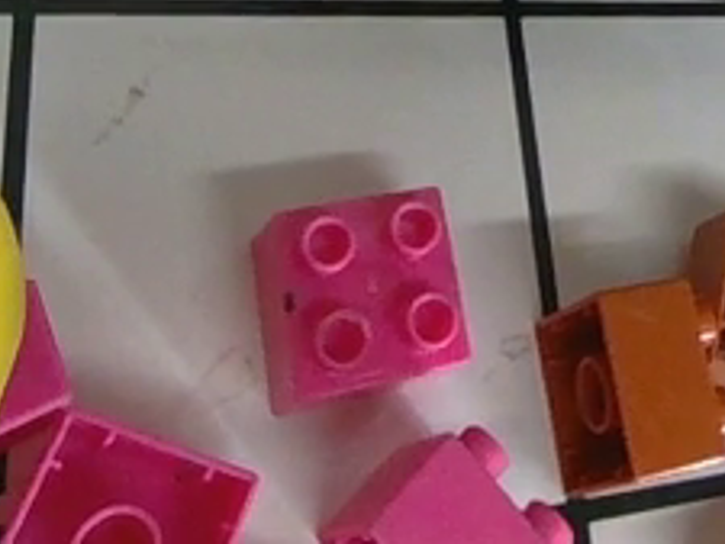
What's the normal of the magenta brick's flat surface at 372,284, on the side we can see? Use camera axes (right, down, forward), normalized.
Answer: (0.20, -0.15, -0.97)
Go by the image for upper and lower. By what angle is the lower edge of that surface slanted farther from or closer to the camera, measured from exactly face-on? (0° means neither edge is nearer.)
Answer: 9° closer to the camera
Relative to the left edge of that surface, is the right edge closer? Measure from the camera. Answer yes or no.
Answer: no
